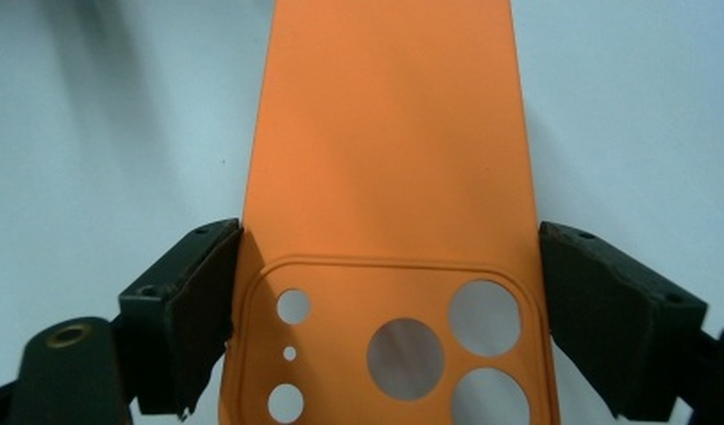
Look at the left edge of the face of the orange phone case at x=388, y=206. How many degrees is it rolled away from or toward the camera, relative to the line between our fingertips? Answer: 1° away from the camera
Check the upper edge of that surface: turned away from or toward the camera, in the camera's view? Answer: away from the camera
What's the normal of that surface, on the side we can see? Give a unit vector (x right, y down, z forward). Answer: (0.03, -0.36, -0.93)
